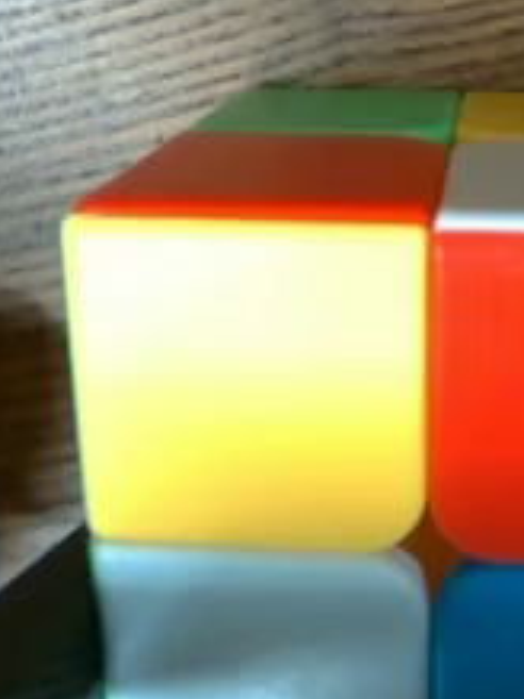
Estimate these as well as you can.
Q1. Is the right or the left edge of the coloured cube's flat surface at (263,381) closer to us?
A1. right

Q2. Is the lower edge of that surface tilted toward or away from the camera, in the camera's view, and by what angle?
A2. 26° away

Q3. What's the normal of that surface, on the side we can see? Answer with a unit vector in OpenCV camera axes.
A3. (-0.19, 0.40, -0.90)

